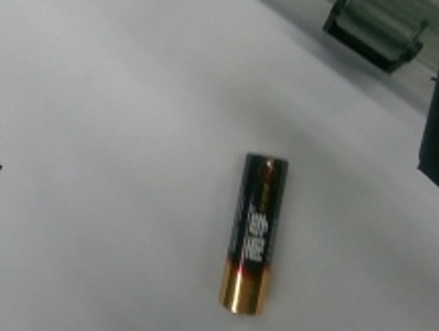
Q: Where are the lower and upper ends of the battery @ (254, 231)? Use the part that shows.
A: (239, 314) and (269, 155)
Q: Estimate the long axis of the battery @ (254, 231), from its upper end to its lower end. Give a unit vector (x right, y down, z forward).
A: x=-0.20, y=0.98, z=0.08
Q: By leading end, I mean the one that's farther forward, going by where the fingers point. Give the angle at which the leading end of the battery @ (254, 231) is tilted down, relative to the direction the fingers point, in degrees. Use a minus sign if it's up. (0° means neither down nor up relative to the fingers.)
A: -69
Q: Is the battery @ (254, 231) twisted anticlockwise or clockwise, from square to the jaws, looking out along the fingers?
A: clockwise
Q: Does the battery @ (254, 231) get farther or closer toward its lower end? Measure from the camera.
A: farther
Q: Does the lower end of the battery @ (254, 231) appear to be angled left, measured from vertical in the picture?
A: yes
